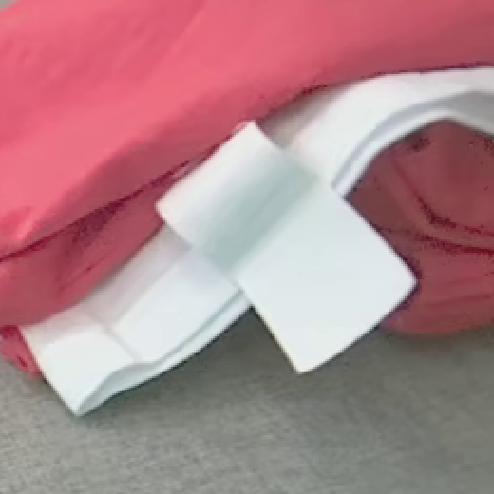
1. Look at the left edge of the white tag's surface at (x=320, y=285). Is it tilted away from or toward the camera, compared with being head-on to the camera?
away from the camera
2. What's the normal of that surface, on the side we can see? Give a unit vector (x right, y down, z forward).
[-0.59, -0.35, -0.73]
